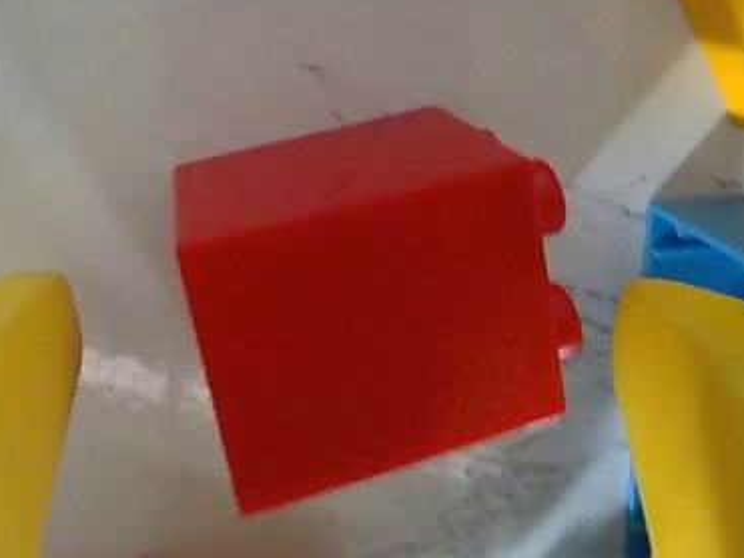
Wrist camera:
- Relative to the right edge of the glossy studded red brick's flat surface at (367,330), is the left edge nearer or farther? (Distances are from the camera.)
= nearer
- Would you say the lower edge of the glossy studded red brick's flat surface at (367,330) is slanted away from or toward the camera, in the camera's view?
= away from the camera
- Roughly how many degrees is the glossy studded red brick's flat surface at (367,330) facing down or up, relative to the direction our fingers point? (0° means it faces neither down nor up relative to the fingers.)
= up by 22°
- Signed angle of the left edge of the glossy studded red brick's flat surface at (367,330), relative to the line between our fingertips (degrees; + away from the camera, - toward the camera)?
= -11
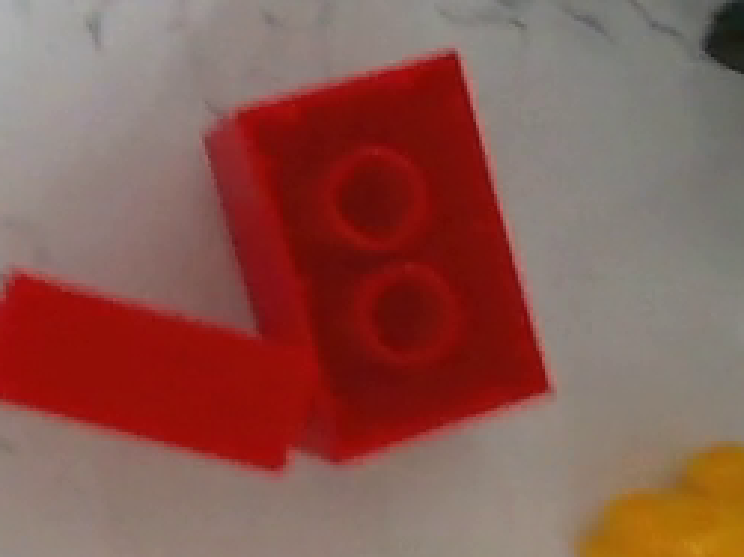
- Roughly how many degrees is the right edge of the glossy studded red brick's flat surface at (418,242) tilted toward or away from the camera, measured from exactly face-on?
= away from the camera by 19°
